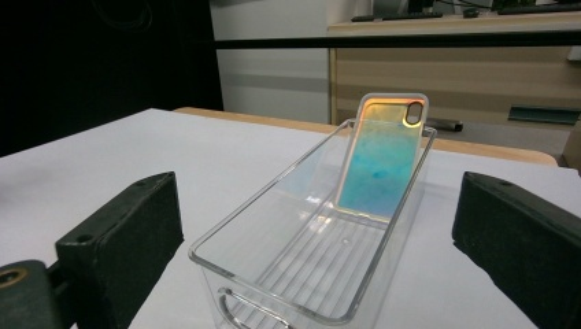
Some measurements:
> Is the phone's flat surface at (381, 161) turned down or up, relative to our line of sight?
Up
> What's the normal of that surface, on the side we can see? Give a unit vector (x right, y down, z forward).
x=-0.38, y=-0.36, z=-0.85
